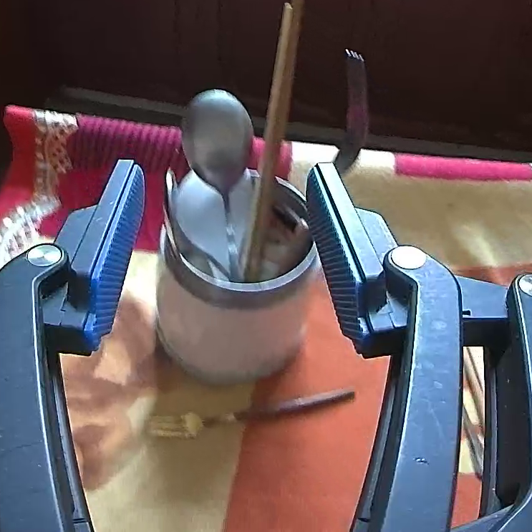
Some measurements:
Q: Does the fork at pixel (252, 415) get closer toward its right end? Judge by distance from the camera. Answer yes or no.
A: No.
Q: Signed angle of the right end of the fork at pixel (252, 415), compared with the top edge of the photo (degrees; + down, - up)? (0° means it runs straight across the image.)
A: -10
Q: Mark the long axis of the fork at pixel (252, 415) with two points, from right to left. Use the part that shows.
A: (354, 390) and (147, 427)
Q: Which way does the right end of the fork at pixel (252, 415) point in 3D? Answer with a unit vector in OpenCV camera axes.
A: x=0.96, y=-0.14, z=0.23
